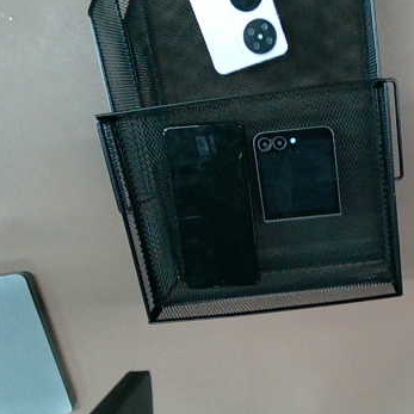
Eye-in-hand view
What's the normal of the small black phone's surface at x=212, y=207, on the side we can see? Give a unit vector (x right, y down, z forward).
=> [-0.21, 0.28, -0.94]
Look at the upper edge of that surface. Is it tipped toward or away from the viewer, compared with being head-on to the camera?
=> toward
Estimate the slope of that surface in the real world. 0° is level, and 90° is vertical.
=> 2°
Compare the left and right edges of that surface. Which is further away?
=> left
